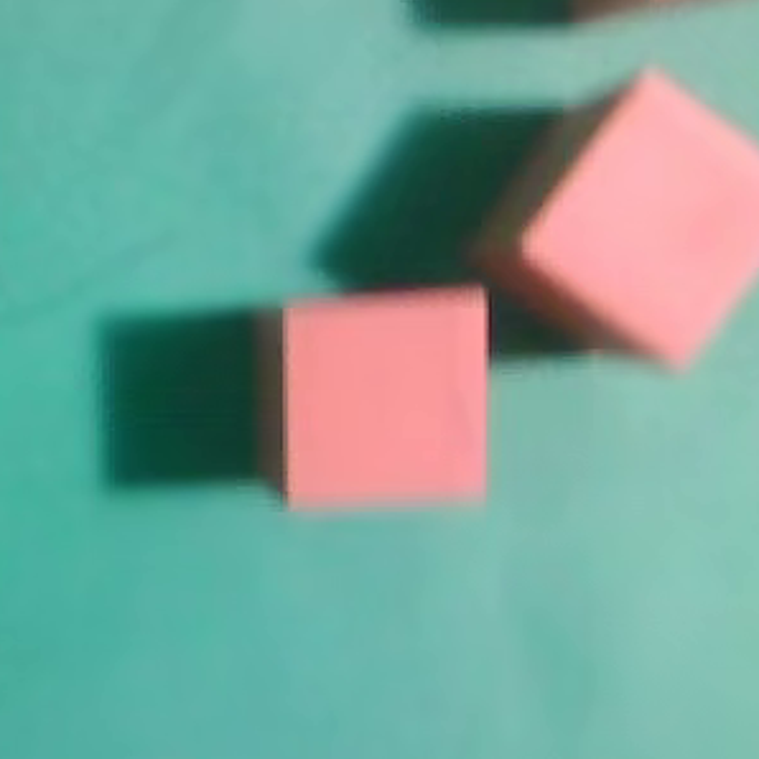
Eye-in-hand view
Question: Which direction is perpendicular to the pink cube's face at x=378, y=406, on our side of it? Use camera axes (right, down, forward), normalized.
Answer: x=0.21, y=0.03, z=-0.98

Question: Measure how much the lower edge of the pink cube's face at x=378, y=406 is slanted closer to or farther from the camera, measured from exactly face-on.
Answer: farther by 3°

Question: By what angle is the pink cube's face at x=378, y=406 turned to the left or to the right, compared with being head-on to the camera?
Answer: right by 12°

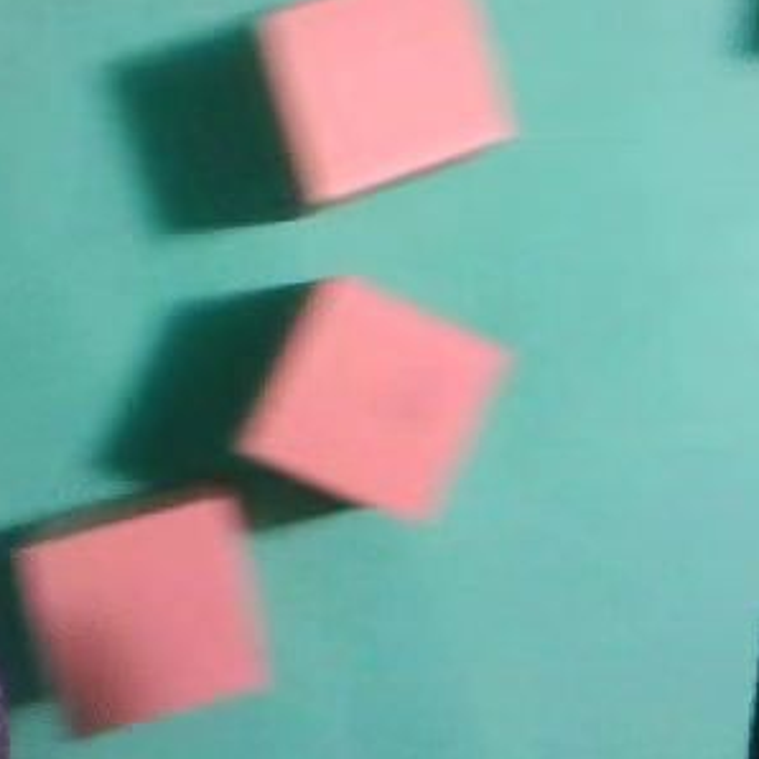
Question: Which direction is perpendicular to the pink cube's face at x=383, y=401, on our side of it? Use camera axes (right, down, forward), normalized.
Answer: x=0.19, y=0.08, z=-0.98

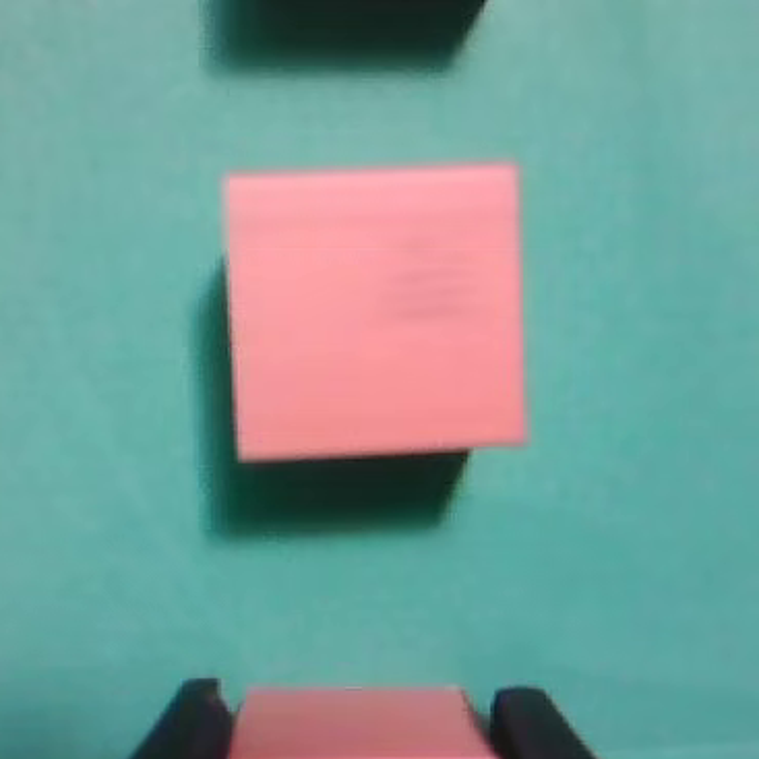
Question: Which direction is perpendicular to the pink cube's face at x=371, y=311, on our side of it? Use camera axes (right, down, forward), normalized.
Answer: x=0.05, y=0.02, z=-1.00

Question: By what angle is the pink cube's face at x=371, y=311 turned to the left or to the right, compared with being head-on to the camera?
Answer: right by 2°

